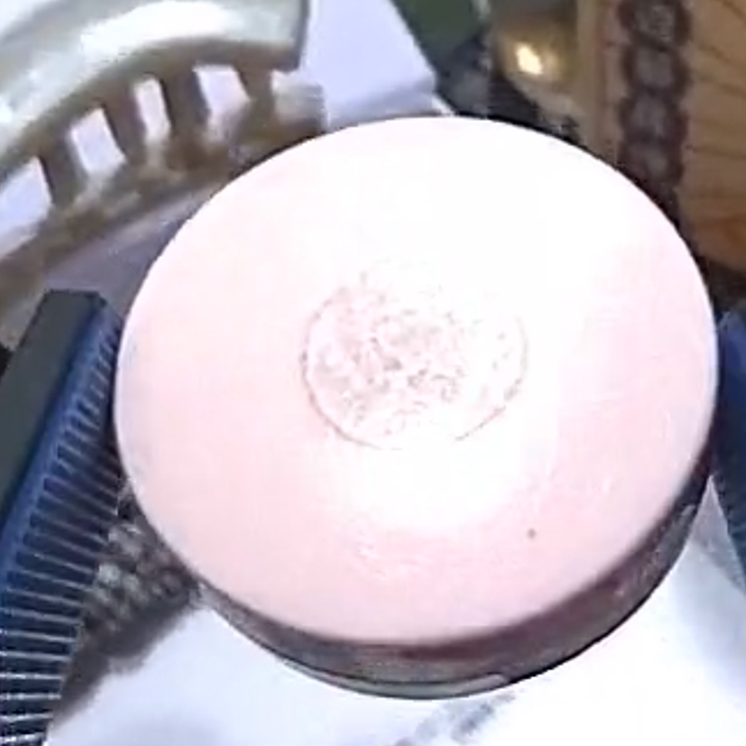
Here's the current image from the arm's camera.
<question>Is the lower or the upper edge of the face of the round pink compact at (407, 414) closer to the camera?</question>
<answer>The lower edge</answer>
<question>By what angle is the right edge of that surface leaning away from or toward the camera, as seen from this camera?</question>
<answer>6° toward the camera</answer>
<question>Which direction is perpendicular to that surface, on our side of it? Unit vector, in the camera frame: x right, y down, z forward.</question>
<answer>(-0.12, -0.43, -0.89)</answer>
